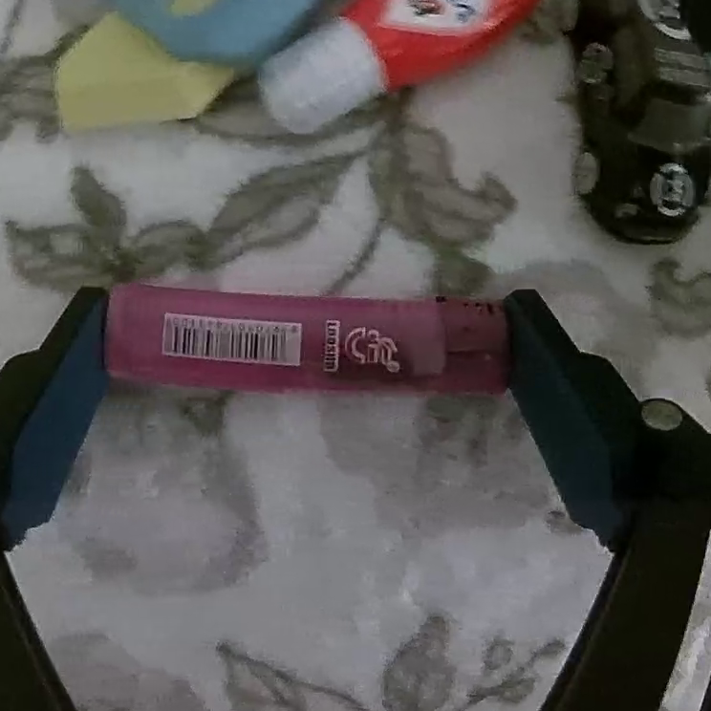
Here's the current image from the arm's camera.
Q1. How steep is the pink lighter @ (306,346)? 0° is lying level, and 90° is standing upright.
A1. 1°

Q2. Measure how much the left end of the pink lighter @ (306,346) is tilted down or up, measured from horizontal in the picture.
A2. up by 1°

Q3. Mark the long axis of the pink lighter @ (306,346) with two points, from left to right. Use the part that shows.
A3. (104,332) and (508,342)

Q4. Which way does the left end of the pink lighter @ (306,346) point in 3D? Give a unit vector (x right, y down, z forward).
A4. x=-1.00, y=-0.01, z=-0.08

